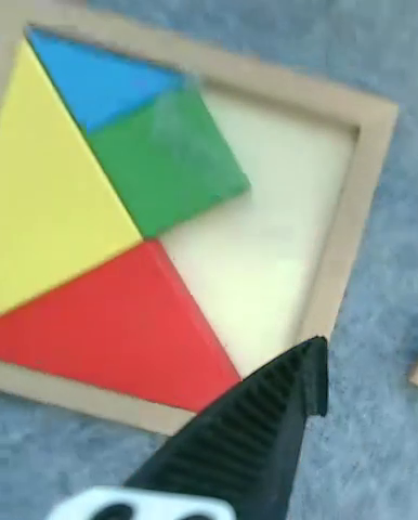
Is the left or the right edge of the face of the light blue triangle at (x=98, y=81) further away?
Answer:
left
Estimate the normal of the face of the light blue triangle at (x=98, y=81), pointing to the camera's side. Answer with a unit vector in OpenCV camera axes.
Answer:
[-0.22, 0.03, -0.97]
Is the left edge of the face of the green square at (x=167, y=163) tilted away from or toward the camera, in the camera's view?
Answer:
away
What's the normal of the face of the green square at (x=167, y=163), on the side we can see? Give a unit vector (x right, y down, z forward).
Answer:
[-0.22, 0.05, -0.98]
